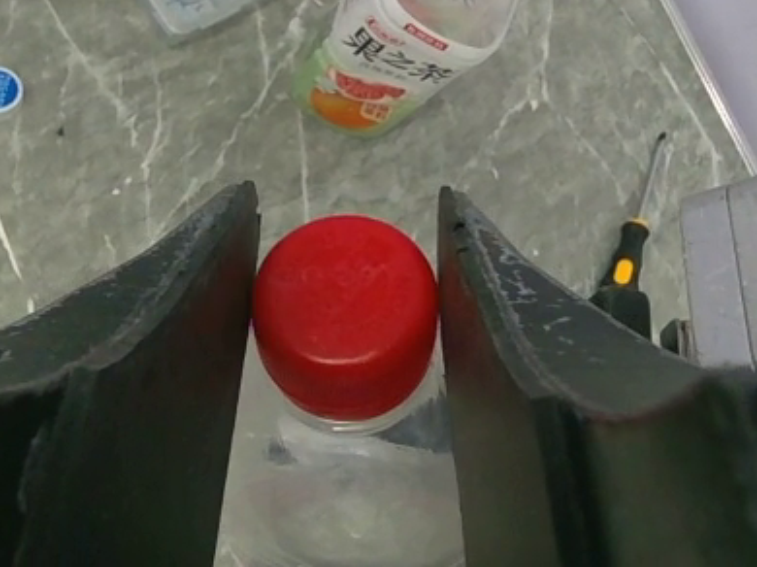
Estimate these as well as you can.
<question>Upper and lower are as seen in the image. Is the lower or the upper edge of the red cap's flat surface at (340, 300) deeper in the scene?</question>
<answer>Upper</answer>
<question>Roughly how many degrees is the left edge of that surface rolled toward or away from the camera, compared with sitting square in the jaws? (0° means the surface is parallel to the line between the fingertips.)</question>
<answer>2° toward</answer>
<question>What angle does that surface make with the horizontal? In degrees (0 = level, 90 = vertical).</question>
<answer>26°</answer>
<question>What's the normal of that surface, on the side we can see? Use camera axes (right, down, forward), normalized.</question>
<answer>[0.03, -0.40, -0.91]</answer>
